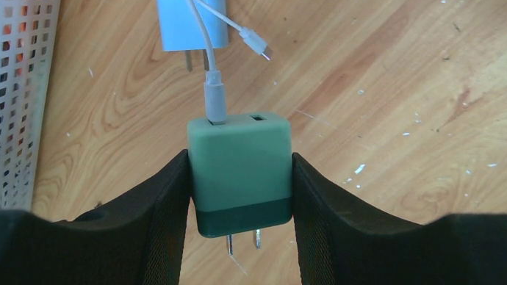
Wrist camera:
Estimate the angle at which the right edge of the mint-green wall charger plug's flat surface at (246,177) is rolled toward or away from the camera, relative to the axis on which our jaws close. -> Away from the camera by 11°.
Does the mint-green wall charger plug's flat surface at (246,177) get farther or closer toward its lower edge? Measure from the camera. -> Farther.
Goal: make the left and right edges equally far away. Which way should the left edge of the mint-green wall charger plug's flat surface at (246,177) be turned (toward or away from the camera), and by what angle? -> Turn it away from the camera by 12°.
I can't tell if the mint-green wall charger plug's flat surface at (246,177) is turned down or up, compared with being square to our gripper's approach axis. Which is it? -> Up.
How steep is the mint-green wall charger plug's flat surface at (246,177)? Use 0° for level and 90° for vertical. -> 26°.
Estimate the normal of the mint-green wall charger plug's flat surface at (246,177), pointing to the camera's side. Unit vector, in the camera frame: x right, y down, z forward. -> x=0.21, y=0.24, z=-0.95
